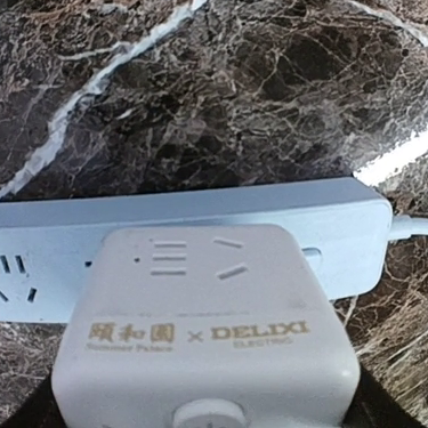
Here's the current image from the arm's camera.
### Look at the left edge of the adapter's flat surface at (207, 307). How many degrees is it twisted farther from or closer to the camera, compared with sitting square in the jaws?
Closer by 1°

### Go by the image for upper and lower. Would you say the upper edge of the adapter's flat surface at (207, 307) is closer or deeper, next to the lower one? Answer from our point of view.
Deeper

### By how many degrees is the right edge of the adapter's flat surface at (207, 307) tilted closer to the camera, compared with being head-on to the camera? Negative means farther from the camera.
-1

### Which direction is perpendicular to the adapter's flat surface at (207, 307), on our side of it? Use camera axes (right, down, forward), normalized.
x=0.01, y=-0.91, z=-0.42

